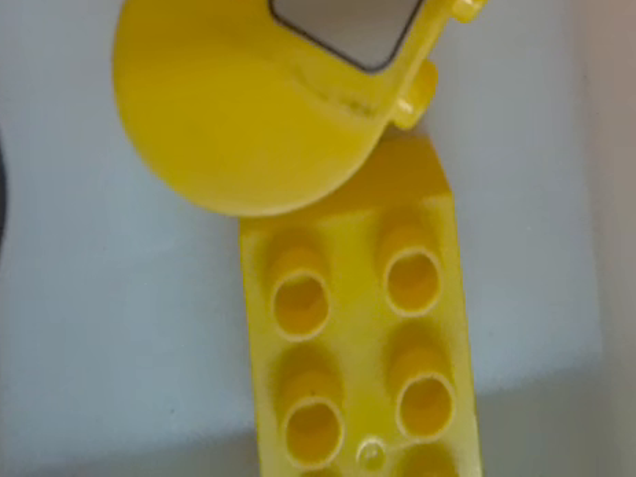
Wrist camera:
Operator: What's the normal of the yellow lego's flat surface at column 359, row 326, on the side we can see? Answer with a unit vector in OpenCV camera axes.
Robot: x=0.06, y=0.48, z=-0.88
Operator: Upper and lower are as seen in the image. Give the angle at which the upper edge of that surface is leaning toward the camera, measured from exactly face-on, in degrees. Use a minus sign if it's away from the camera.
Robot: 32
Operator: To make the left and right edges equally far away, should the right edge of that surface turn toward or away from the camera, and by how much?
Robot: Turn it 6° toward the camera.
